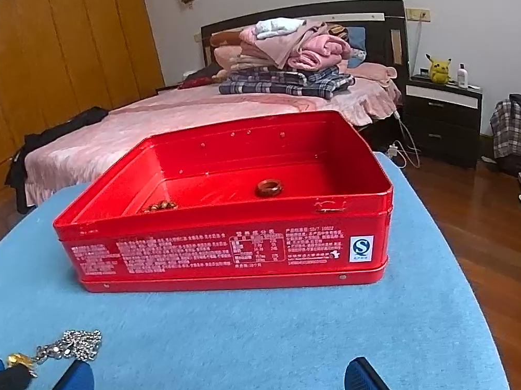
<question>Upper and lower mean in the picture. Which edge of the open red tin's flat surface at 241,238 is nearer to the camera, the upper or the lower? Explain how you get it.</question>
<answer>Normal (right, down, forward): [-0.06, 0.44, -0.90]
Result: upper</answer>
